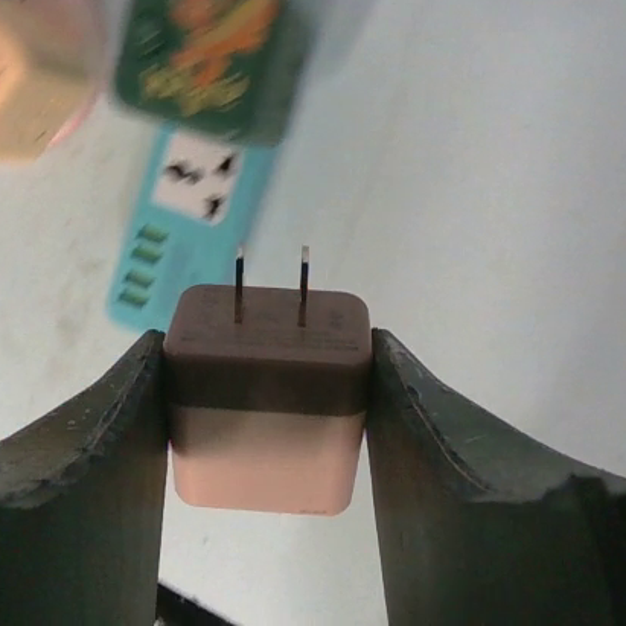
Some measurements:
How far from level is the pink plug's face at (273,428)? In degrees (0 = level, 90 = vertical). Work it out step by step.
Normal (right, down, forward): x=-0.01, y=0.56, z=-0.83
Up: x=-0.15, y=0.20, z=-0.97
Result: 24°

